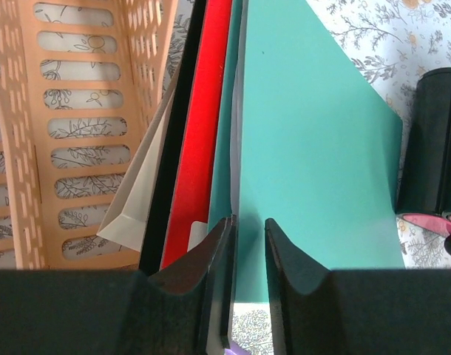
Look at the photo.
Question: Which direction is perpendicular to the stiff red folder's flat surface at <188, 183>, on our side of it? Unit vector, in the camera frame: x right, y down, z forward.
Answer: (0.40, -0.13, -0.91)

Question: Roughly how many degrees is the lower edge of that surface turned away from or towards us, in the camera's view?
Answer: 7° towards us

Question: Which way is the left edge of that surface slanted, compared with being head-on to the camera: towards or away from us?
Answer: Towards us

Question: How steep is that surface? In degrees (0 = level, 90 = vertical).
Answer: 3°

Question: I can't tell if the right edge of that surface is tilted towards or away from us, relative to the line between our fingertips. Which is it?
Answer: Away from us

